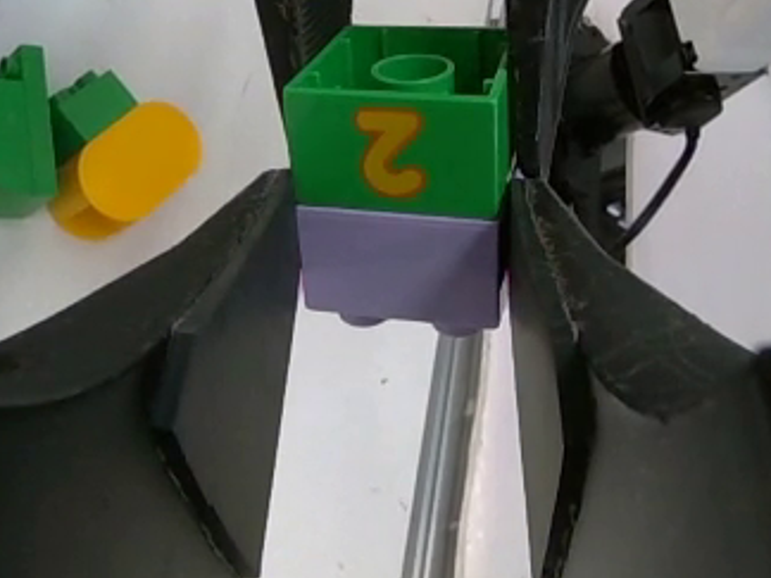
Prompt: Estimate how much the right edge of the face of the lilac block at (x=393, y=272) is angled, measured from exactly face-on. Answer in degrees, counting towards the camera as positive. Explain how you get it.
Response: Normal (right, down, forward): (-0.25, 0.56, -0.79)
Result: 17

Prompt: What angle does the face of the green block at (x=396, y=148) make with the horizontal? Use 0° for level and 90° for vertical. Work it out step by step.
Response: Normal (right, down, forward): (-0.26, 0.56, -0.79)
Up: (0.65, -0.23, -0.72)
Result: 74 degrees

